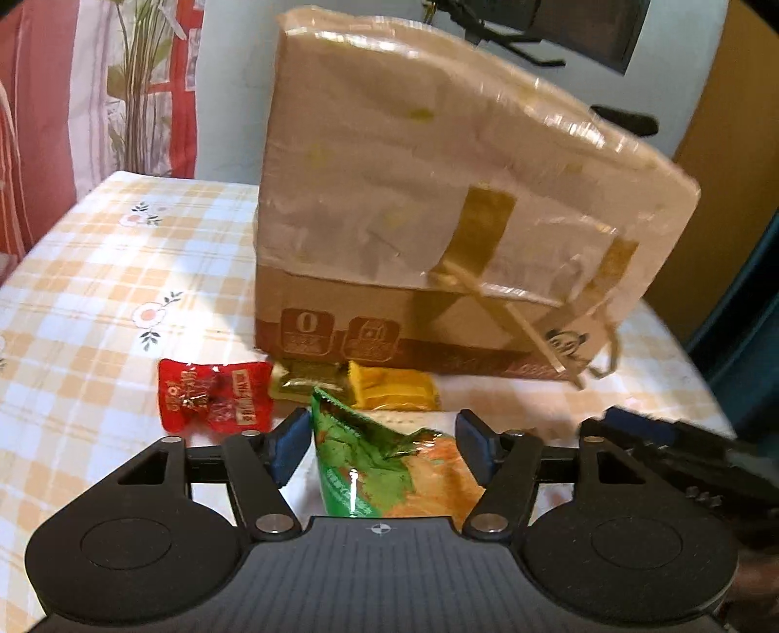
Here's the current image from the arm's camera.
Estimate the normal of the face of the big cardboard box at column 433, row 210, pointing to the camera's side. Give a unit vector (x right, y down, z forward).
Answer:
x=0.08, y=0.69, z=-0.71
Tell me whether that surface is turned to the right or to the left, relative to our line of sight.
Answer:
Right
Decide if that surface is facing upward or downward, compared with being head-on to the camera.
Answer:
Down
